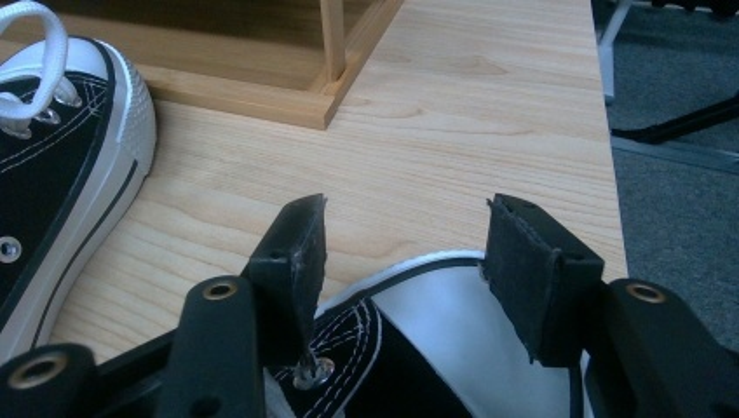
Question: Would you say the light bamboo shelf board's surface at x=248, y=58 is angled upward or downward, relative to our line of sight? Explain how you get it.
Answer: Normal (right, down, forward): (-0.02, -0.66, -0.75)
Result: Upward.

